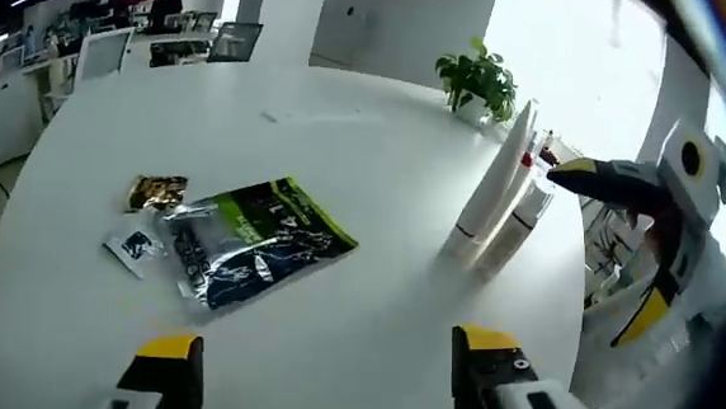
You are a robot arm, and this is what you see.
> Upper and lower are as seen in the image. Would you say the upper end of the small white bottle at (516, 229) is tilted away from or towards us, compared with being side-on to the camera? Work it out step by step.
Ends: upper (547, 181); lower (481, 273)
Axis, lower to upper (right, down, forward): (0.35, -0.78, -0.51)
Result: Towards
